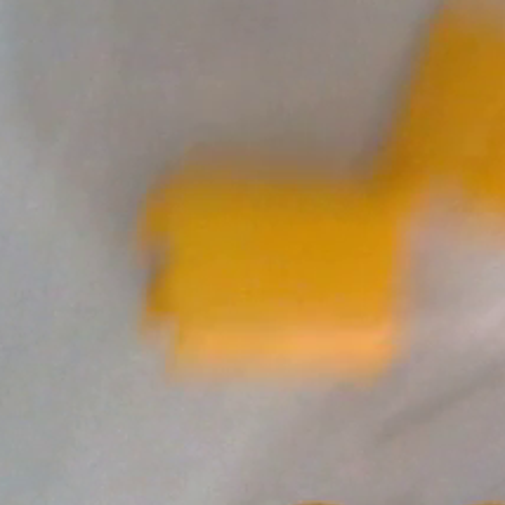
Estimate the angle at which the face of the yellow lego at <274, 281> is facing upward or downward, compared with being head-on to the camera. 25° downward
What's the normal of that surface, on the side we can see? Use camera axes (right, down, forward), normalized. (-0.01, 0.40, -0.92)
